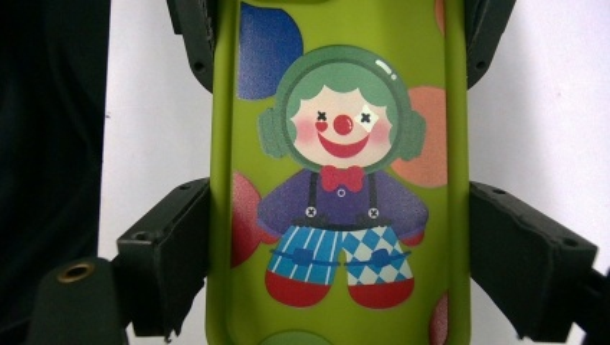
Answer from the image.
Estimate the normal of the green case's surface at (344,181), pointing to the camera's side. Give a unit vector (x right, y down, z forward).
x=0.00, y=-0.07, z=-1.00

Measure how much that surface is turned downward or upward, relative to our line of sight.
2 degrees up

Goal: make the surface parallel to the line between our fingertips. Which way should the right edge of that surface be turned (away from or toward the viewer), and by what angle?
0 degrees

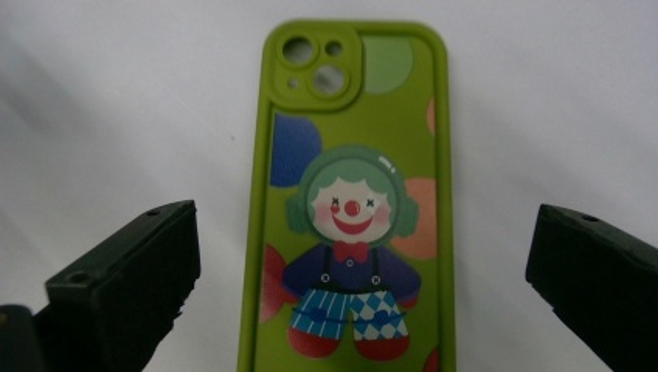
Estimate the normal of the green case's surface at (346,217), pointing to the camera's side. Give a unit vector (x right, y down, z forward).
x=-0.04, y=-0.19, z=-0.98

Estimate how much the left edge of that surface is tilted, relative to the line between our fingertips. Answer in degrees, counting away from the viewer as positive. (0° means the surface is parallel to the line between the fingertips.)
3

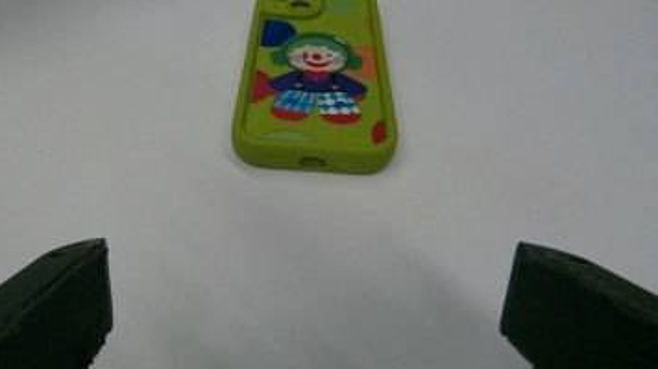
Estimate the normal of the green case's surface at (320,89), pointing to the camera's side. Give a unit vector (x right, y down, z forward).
x=0.12, y=-0.64, z=-0.76

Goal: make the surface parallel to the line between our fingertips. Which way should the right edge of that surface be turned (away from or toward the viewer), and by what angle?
0 degrees

